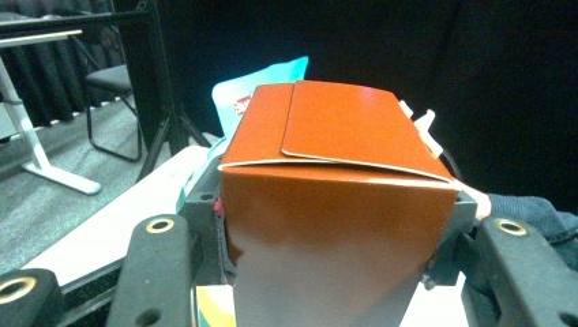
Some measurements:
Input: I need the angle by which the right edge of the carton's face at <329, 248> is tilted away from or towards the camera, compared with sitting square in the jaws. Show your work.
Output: Normal (right, down, forward): [-0.05, 0.49, -0.87]
Line between the fingertips: [1.00, 0.00, 0.00]
Result: 3 degrees towards.
